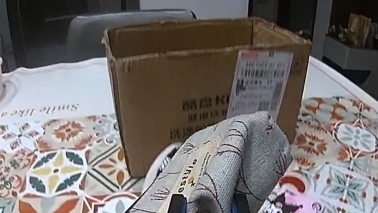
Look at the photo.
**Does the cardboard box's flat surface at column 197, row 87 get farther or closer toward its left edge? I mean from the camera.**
Closer

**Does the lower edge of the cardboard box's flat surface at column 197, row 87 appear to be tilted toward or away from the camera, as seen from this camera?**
Away

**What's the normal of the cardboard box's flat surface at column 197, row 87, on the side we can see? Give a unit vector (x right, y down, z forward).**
(0.30, 0.46, -0.83)

